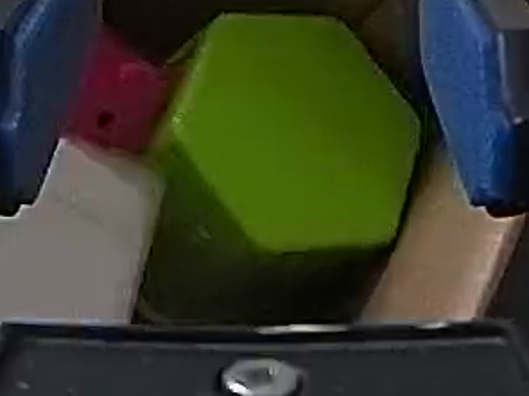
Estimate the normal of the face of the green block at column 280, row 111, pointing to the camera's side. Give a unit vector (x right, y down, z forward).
[0.37, -0.31, -0.88]
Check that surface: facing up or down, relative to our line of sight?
up
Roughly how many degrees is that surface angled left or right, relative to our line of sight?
24° right
